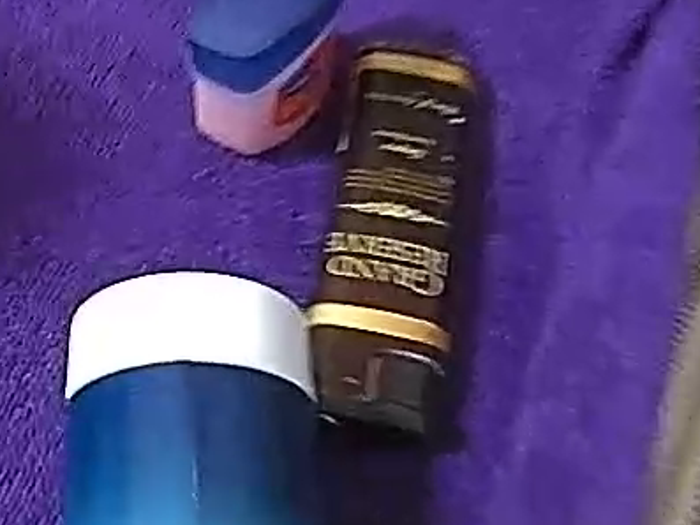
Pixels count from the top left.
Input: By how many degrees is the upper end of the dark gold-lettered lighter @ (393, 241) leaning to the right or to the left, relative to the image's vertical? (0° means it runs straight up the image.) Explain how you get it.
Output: Ends: upper (414, 46); lower (368, 437)
Result: 7 degrees to the right
